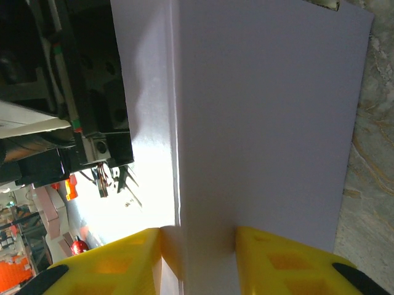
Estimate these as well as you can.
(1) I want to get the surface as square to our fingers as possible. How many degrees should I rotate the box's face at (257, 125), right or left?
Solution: turn it left by 39 deg
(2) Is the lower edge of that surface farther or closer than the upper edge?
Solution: farther
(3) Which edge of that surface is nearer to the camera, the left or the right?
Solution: left
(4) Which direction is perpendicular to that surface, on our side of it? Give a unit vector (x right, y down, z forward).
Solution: (0.62, 0.20, -0.76)
